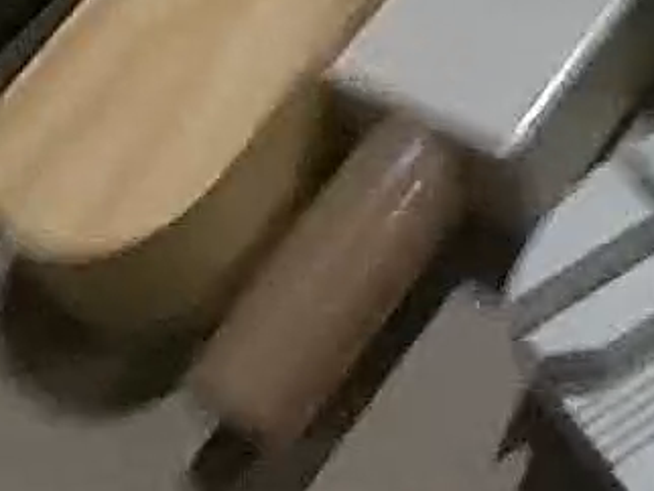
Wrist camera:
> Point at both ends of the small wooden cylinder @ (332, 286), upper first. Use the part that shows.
(445, 136) and (222, 437)
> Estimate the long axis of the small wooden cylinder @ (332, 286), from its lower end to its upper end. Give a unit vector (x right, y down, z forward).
x=0.58, y=-0.76, z=0.29
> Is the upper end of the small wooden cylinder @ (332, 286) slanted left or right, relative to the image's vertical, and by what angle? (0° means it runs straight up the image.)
right by 37°
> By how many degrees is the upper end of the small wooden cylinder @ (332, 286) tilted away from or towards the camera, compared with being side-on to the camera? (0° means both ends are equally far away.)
away by 16°
